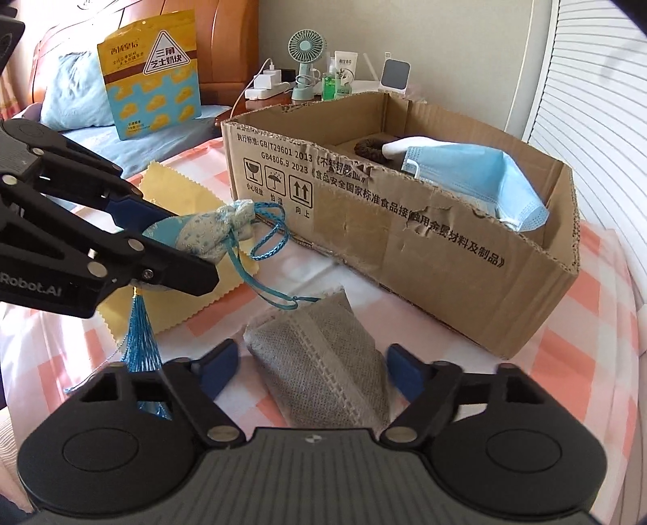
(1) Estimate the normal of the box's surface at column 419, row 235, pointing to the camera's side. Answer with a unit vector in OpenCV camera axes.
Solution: x=-0.64, y=0.51, z=-0.58
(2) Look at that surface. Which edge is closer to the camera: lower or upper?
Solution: The upper edge
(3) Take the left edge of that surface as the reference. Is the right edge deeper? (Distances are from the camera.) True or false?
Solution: False
